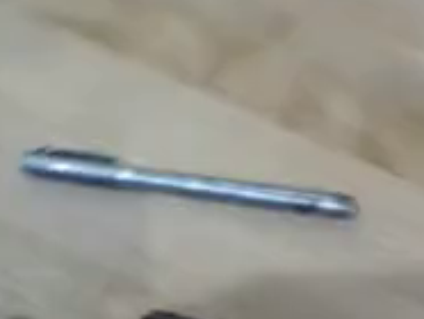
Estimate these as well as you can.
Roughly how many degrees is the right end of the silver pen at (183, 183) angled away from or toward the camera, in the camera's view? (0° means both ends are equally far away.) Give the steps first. Ends: right (359, 209); left (23, 160)
Axis, left to right (right, down, forward): (0.99, 0.16, 0.00)
Result: Toward by 1°
